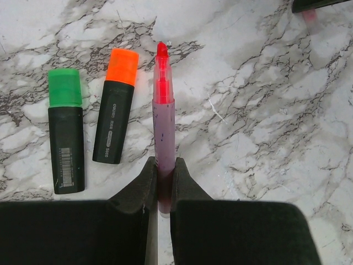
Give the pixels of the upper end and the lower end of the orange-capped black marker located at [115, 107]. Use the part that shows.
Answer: [126, 49] and [105, 163]
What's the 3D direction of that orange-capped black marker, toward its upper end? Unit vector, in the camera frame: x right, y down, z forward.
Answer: x=0.15, y=-0.98, z=0.11
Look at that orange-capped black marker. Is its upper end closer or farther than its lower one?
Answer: farther
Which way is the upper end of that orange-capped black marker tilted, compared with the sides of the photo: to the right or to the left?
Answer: right
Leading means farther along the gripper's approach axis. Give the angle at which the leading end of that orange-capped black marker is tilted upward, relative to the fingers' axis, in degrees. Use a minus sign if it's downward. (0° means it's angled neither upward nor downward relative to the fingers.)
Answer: 34
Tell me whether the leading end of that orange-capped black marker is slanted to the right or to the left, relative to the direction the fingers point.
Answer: right
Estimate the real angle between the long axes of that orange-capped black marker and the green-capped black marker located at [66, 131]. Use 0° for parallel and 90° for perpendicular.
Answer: 13 degrees
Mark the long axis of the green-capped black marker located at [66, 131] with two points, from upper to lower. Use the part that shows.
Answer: [64, 68] and [69, 193]
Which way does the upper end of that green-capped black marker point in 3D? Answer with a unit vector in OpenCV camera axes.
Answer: x=-0.07, y=-1.00, z=0.06
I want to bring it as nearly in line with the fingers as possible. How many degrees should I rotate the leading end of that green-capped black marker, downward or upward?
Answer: turn it 37 degrees down
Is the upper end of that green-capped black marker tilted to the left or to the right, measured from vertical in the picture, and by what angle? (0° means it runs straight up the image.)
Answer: 2 degrees left
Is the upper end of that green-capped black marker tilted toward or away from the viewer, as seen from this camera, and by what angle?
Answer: 6 degrees away
